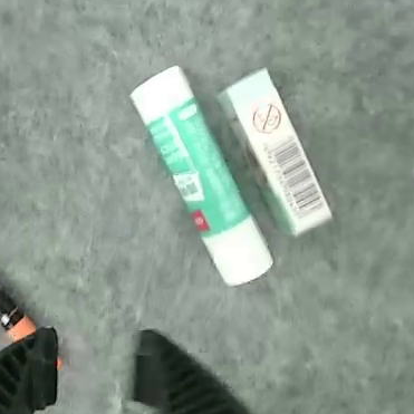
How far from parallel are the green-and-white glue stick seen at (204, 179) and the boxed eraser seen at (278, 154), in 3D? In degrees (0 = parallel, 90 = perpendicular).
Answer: 1°
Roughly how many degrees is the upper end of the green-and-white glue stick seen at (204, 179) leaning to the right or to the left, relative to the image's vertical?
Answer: 26° to the left
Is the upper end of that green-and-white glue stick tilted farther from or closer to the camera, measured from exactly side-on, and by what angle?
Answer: 5° closer to the camera
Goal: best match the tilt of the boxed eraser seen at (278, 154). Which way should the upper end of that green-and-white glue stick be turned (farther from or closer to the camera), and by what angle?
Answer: turn it 1° closer to the camera
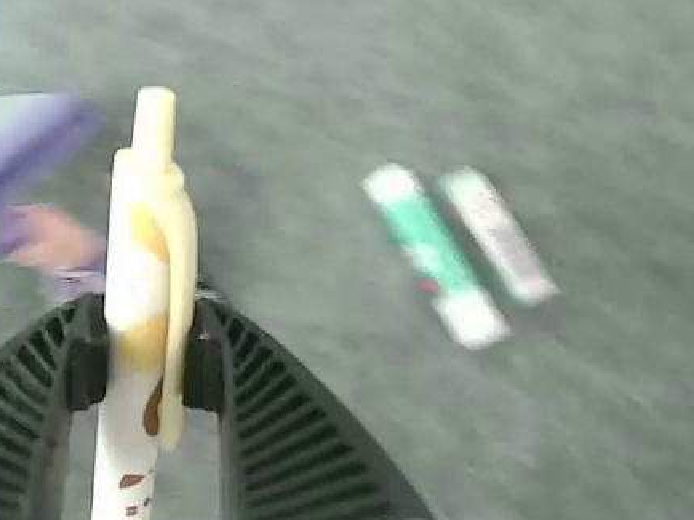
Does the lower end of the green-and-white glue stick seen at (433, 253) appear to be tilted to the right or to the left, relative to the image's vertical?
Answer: to the right
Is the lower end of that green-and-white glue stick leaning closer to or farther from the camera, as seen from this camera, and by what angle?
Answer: 3° closer to the camera
